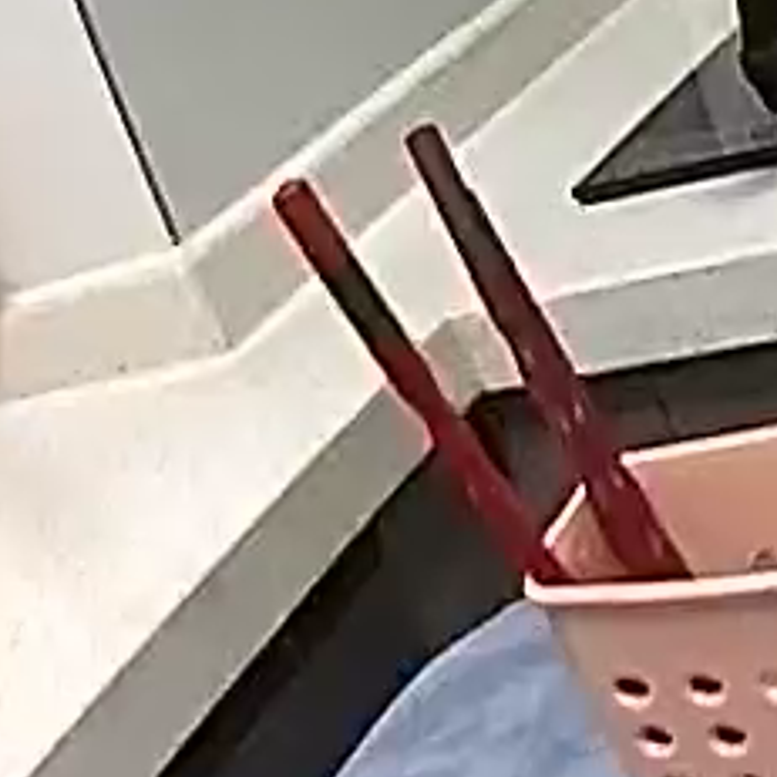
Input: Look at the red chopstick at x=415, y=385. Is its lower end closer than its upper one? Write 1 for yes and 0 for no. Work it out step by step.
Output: Ends: lower x=553, y=587; upper x=282, y=180
Axis, upper to lower (right, down, forward): (0.54, 0.78, 0.32)
Result: 0
